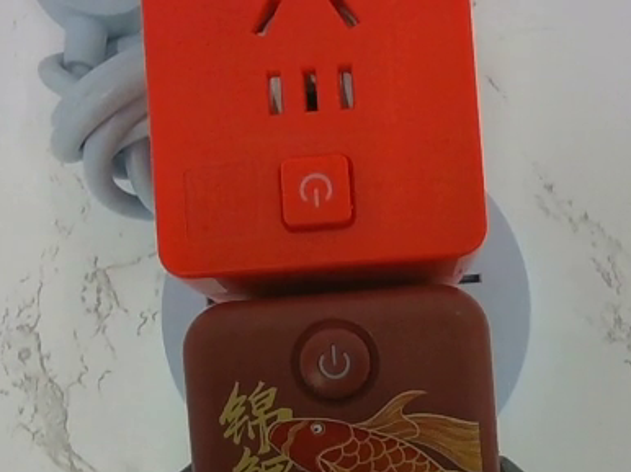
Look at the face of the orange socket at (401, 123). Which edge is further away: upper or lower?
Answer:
the upper edge
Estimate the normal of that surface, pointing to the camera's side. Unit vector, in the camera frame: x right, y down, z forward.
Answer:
(-0.10, -0.20, -0.97)
